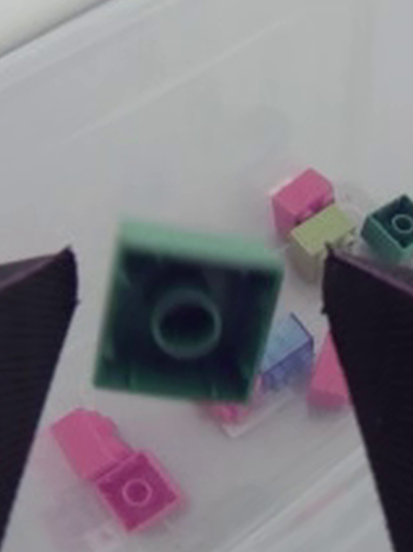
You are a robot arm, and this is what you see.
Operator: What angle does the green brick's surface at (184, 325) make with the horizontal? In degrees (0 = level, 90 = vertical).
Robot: 48°
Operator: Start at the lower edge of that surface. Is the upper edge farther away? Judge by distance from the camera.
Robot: No
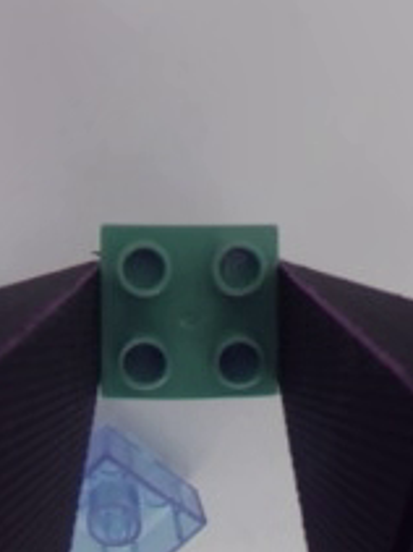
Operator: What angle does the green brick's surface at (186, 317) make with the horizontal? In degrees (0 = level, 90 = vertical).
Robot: 10°
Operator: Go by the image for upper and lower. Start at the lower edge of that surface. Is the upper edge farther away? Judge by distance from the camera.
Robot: No
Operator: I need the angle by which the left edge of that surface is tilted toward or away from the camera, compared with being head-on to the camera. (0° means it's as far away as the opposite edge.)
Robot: Away by 3°
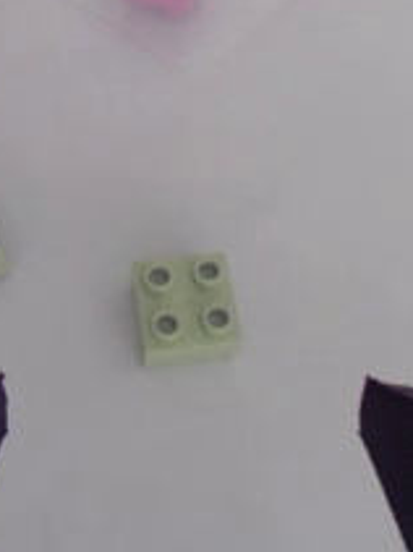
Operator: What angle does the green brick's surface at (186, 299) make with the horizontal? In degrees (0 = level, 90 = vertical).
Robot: 6°
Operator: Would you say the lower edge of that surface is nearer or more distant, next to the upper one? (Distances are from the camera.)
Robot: Nearer
